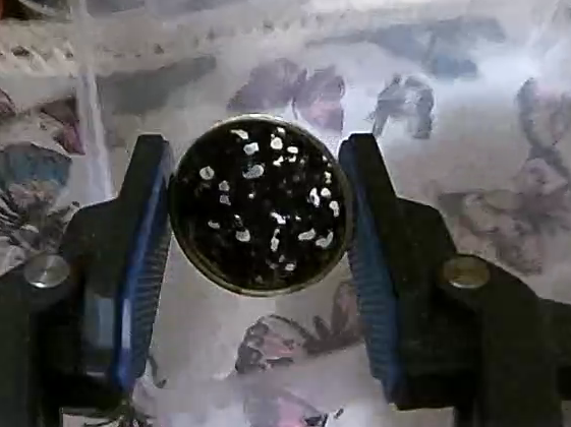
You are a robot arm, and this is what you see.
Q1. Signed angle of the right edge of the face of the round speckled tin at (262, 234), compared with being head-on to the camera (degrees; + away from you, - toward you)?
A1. -4

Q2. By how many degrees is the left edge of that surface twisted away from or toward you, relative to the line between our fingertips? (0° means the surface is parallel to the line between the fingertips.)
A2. Away from me by 5°.

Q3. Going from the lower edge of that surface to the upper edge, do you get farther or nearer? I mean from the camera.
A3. Nearer.

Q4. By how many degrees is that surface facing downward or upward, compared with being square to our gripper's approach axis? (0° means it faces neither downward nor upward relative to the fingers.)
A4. Upward by 23°.

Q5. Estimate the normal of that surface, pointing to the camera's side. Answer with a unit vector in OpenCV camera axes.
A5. [-0.03, 0.21, -0.98]

